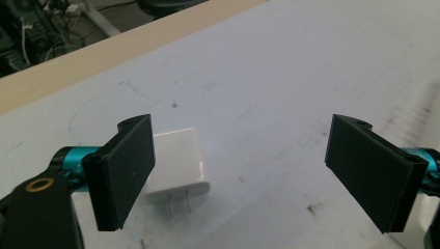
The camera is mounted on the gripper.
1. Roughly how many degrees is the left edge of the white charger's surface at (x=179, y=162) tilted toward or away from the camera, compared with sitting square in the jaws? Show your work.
Normal (right, down, forward): [0.01, -0.63, -0.77]
Line between the fingertips: [1.00, 0.01, 0.00]
Result: 1 degree toward the camera
